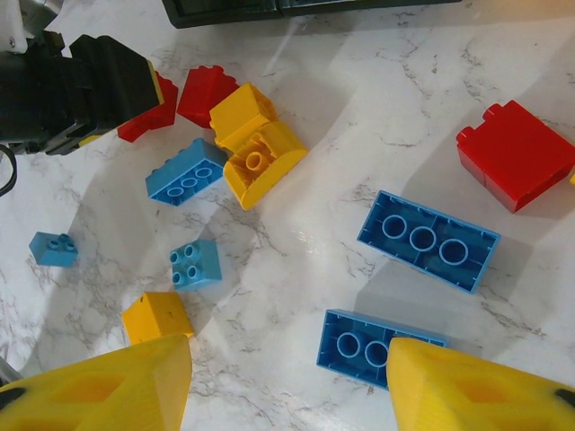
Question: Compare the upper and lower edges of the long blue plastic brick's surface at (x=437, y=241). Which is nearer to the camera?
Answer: lower

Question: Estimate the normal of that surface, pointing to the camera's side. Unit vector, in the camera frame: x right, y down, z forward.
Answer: x=-0.49, y=-0.22, z=-0.84

